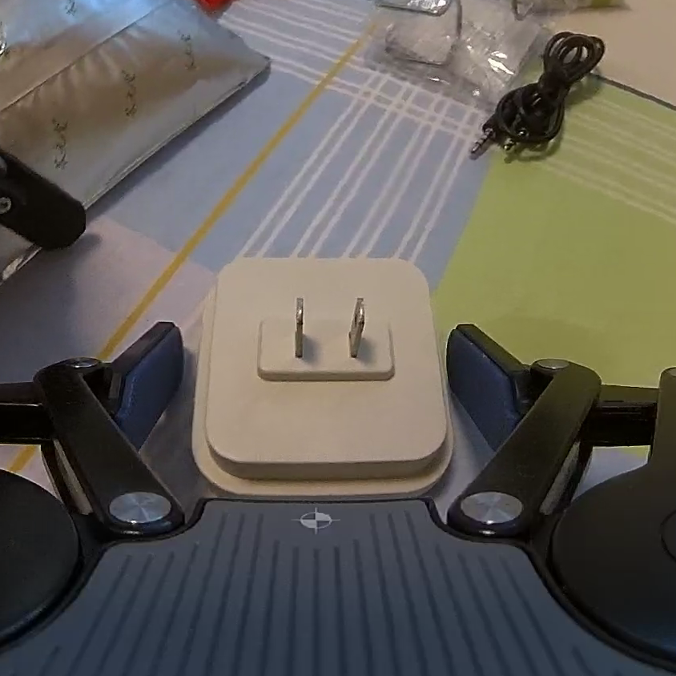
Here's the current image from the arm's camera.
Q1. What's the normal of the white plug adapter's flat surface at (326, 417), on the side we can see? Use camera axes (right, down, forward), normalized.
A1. x=0.06, y=-0.48, z=-0.88

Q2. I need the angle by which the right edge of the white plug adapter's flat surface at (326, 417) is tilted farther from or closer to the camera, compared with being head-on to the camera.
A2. 3° farther

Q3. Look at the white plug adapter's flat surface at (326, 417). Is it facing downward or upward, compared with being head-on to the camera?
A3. up

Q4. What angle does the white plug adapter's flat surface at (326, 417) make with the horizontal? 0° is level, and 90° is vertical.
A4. 4°

